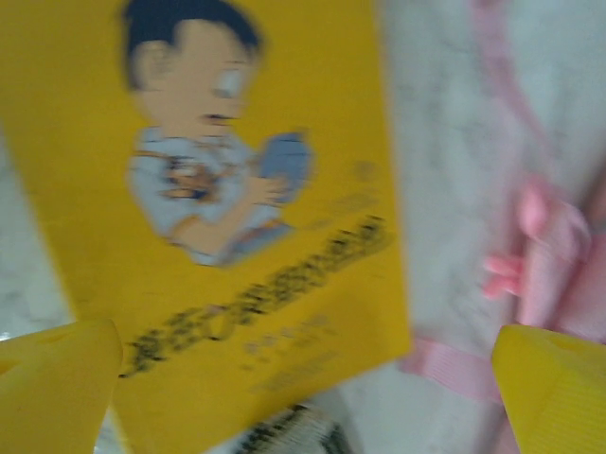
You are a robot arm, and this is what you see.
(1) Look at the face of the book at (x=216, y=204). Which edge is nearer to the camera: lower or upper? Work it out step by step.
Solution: Normal (right, down, forward): (0.43, 0.21, -0.88)
Result: Upper
